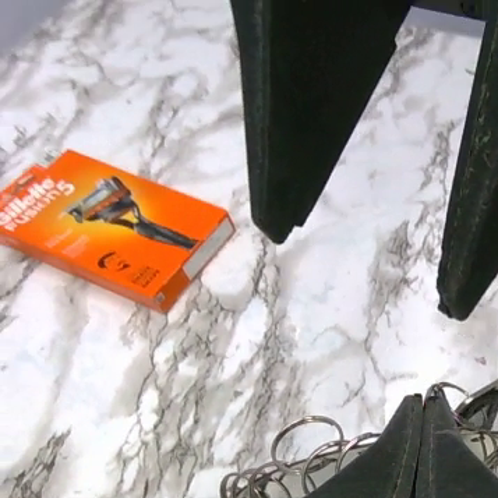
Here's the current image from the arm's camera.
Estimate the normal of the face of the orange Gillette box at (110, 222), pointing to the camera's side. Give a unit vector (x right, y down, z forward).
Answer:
[-0.26, -0.63, -0.73]
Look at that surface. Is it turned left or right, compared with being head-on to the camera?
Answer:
left
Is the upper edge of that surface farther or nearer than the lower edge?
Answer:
farther
